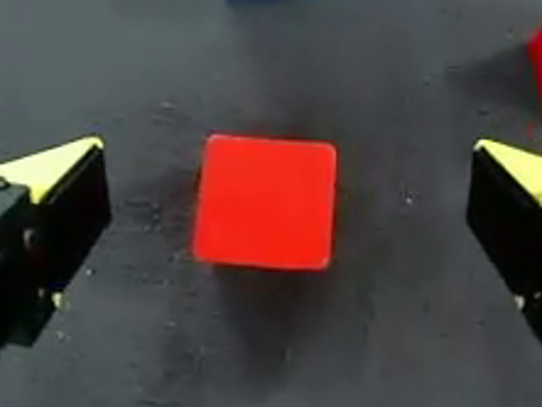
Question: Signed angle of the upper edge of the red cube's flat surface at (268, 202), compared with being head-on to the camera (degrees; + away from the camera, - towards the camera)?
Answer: 7

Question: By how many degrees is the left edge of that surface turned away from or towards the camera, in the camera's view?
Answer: 1 degree away from the camera

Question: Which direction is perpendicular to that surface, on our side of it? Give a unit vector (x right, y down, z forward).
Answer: x=-0.02, y=-0.12, z=-0.99

